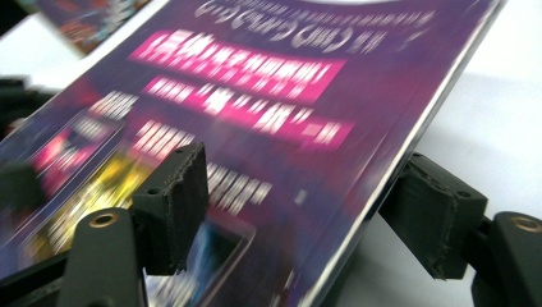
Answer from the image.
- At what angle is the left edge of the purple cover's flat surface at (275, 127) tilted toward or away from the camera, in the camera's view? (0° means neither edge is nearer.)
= 17° away from the camera
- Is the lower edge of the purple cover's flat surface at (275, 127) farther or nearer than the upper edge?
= nearer
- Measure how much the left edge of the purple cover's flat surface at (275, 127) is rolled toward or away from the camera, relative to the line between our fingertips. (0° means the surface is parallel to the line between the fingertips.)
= 15° away from the camera
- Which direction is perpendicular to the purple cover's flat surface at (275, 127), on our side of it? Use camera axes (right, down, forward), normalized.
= x=-0.25, y=-0.51, z=-0.83
